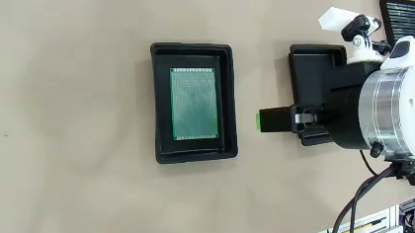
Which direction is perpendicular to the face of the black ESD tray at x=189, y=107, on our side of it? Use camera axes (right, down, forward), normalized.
[0.34, -0.04, -0.94]
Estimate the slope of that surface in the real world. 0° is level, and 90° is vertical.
0°
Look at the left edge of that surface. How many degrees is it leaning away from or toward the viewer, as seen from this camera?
17° toward the viewer
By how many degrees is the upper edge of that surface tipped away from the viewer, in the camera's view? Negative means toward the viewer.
4
